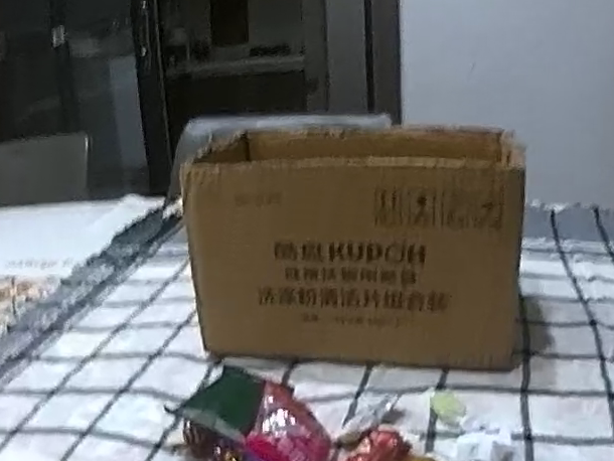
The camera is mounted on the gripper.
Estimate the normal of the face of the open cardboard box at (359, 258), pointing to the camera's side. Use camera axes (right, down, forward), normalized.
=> [-0.24, 0.35, -0.91]
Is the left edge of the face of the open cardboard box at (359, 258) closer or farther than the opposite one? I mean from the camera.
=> farther
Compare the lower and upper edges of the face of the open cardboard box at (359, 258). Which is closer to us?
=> the upper edge
